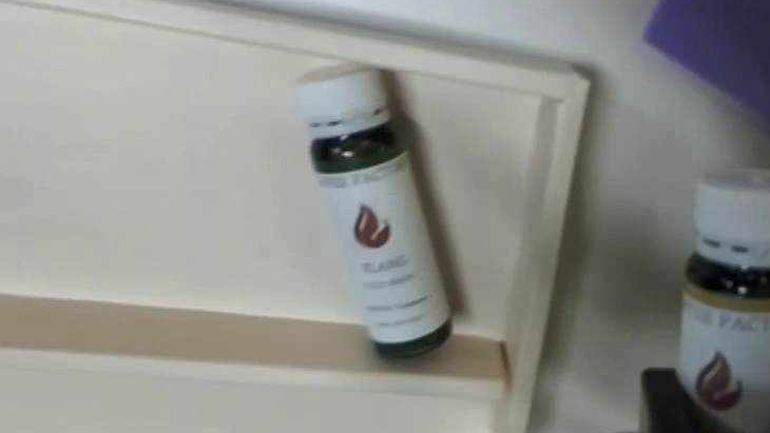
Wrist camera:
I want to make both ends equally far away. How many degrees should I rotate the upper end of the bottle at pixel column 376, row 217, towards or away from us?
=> Turn it away from us by 16 degrees.
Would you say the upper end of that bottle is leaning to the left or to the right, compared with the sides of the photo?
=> Left.
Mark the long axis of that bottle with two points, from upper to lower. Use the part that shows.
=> column 332, row 68 and column 417, row 354
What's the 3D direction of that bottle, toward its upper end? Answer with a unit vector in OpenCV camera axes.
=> (-0.25, -0.93, -0.26)
